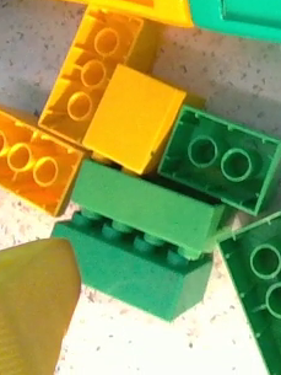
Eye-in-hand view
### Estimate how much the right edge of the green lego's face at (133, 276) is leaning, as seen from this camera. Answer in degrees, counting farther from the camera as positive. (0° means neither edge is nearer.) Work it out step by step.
Normal (right, down, forward): [-0.50, 0.01, -0.87]
Result: -31

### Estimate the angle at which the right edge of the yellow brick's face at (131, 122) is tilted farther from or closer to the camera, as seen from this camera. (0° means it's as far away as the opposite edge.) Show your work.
Normal (right, down, forward): [-0.49, 0.03, -0.87]
Result: Closer to the camera by 30 degrees

